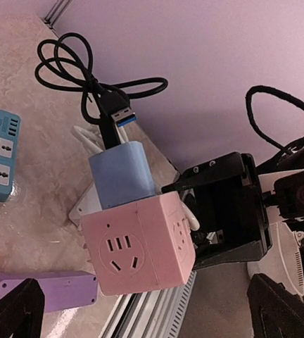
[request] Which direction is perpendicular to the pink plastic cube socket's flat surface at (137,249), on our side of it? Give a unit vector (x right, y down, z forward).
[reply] [-0.25, -0.03, -0.97]
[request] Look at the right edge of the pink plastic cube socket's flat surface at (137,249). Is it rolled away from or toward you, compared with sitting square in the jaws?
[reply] Toward.
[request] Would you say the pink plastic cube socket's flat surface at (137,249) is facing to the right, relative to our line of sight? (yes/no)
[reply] No.
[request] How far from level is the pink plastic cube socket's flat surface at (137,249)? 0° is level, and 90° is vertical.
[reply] 69 deg.
